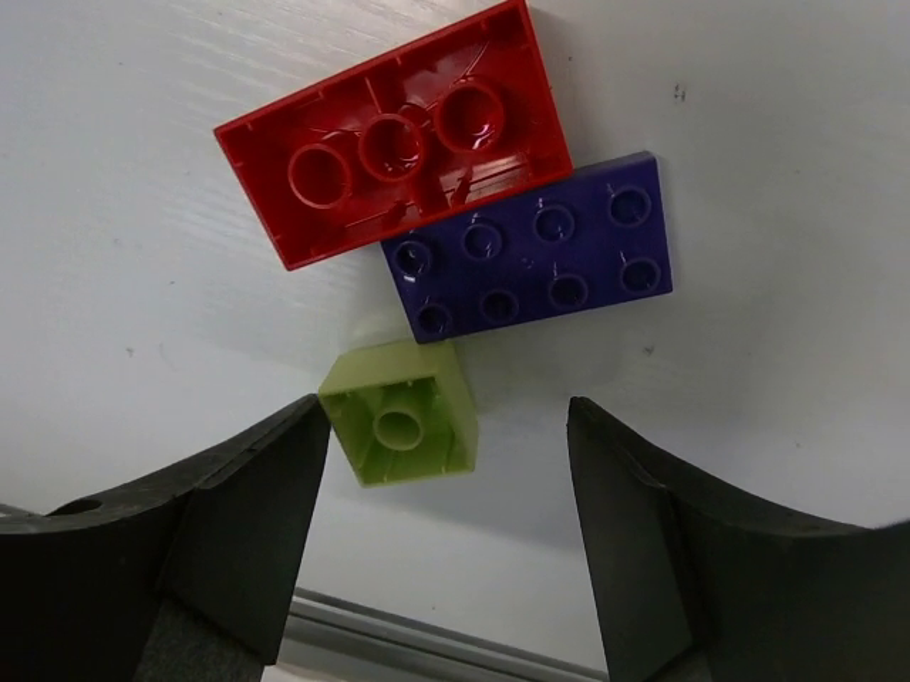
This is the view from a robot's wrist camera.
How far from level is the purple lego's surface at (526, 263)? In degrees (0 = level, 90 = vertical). 2 deg
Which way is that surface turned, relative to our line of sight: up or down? down
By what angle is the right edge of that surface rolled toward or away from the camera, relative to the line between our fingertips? toward the camera by 4 deg
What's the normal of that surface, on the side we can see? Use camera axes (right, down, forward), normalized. [-0.10, 0.50, -0.86]
